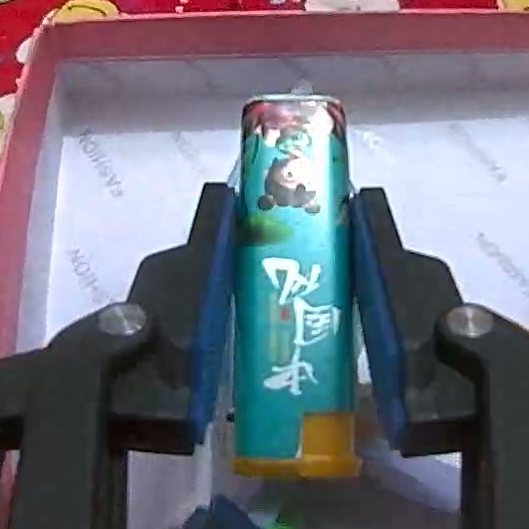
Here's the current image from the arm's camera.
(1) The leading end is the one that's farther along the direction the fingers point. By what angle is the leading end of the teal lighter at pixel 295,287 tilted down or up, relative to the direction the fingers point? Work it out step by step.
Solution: Ends: upper 293,95; lower 295,477
Axis, lower to upper (right, down, forward): (0.02, -0.97, 0.26)
Fingers: (0.02, -0.58, 0.81)
Result: Up by 39°.
